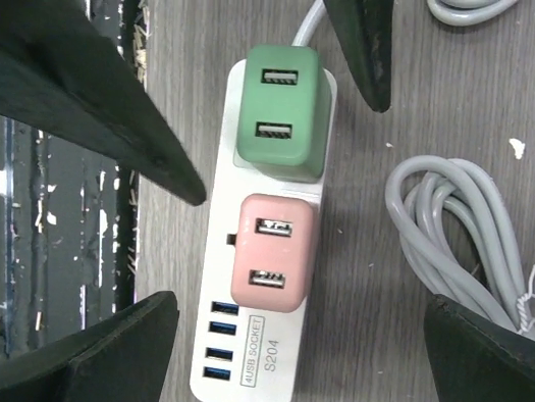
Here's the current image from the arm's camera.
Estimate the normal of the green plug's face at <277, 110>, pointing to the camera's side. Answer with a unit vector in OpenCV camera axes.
x=-0.20, y=-0.09, z=-0.98
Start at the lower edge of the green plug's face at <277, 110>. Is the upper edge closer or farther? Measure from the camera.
Farther
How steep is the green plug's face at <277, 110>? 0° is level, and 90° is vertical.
5 degrees
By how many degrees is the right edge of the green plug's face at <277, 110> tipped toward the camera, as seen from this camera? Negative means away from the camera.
10
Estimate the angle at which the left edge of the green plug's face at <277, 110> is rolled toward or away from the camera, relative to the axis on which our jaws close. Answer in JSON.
{"direction": "away", "degrees": 7}
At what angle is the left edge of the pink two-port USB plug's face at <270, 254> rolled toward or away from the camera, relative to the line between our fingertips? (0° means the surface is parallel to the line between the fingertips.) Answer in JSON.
{"direction": "away", "degrees": 6}
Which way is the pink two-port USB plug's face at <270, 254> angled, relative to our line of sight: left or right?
Left
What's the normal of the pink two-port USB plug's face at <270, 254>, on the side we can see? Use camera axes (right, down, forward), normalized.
x=-0.18, y=-0.06, z=-0.98
